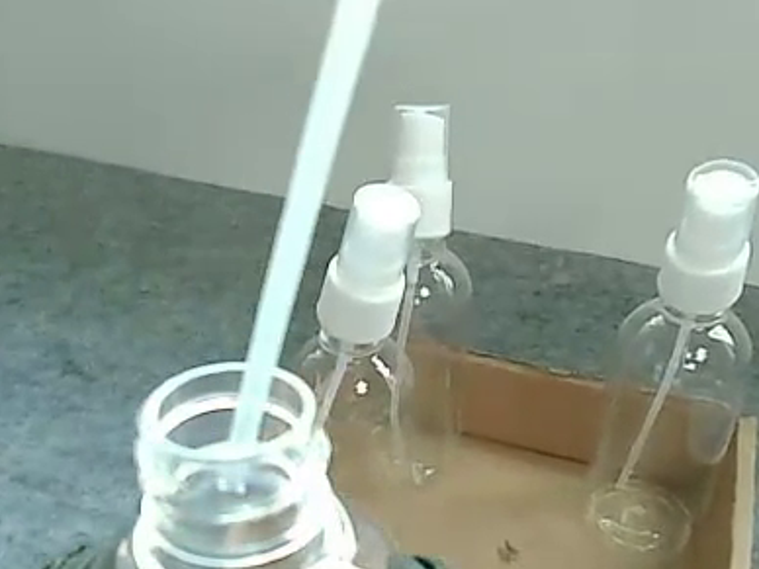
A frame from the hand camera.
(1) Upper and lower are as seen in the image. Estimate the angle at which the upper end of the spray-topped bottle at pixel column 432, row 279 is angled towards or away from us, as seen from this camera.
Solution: 25° towards
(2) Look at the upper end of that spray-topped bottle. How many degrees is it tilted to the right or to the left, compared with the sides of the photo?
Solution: 2° left
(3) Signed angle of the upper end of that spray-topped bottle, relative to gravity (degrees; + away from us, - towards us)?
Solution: 8
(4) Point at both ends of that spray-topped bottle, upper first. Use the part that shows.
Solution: column 427, row 103 and column 438, row 446
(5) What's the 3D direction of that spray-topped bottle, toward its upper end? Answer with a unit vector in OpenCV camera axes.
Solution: (-0.07, -0.91, -0.42)
